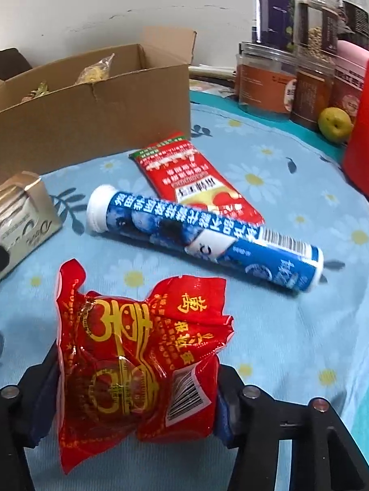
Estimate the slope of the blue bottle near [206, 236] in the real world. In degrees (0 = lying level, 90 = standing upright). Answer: 2 deg
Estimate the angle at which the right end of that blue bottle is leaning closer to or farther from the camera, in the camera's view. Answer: closer by 7 deg
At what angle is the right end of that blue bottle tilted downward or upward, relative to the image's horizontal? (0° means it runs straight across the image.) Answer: down by 18 deg
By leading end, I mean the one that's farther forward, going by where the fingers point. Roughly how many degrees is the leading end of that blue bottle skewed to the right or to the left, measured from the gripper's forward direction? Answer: left by 66 deg
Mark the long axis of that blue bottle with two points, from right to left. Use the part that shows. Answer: [320, 277] and [88, 204]
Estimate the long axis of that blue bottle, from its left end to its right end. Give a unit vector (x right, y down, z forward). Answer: (0.94, 0.29, -0.17)
